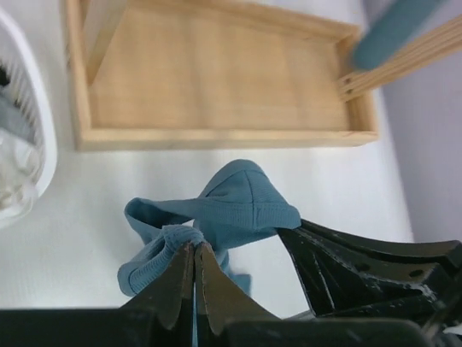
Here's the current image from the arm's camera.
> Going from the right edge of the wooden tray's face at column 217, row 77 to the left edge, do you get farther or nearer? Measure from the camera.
Nearer.
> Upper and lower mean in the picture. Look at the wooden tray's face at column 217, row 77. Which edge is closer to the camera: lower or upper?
Lower.
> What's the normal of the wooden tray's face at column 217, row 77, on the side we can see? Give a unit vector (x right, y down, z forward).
(0.54, -0.19, -0.82)
